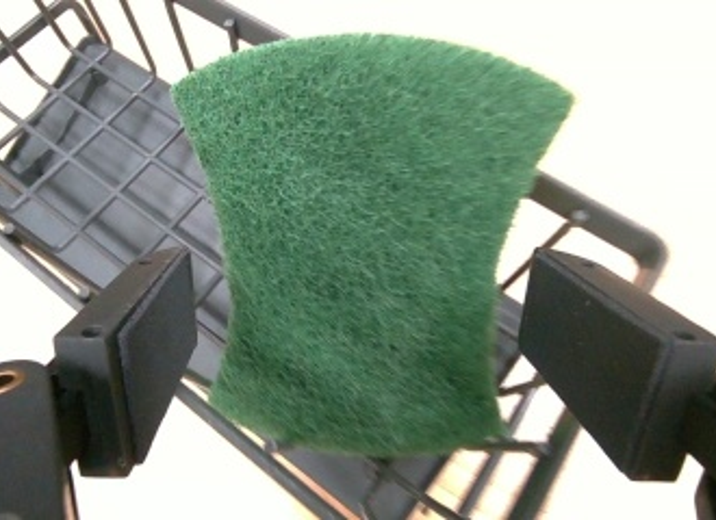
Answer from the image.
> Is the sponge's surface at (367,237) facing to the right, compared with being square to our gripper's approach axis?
nope
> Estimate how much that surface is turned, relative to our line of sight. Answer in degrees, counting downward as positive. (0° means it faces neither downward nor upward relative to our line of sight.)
12
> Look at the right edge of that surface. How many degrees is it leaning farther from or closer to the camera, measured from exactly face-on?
closer to the camera by 2°
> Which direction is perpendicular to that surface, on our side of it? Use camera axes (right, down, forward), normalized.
[-0.06, 0.26, -0.96]
